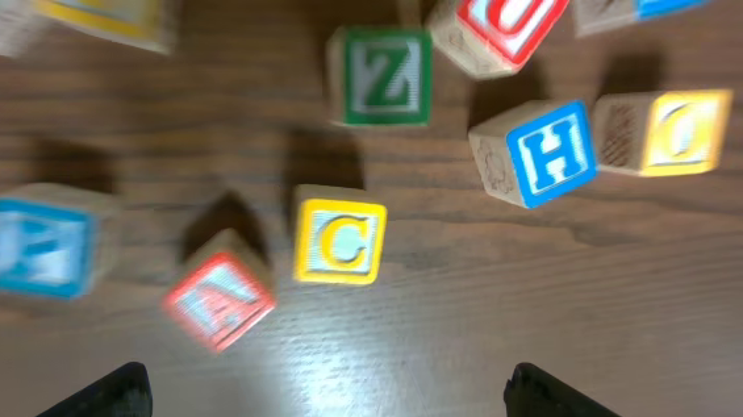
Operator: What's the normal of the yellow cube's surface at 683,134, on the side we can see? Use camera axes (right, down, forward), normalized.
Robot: [0.22, 0.23, -0.95]
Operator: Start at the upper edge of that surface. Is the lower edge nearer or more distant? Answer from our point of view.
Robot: More distant
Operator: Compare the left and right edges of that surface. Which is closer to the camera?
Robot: Left
